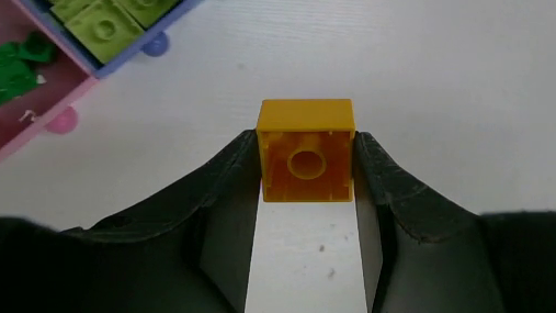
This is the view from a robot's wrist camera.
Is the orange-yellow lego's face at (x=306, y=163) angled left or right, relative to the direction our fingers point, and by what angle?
0°

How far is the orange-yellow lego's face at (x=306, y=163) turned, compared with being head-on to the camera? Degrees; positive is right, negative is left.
-2

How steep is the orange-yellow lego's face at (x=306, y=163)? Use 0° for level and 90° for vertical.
29°

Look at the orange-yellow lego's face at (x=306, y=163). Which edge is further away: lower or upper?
lower

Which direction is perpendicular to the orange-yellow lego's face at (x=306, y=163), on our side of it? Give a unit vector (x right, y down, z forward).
x=-0.08, y=0.56, z=-0.82

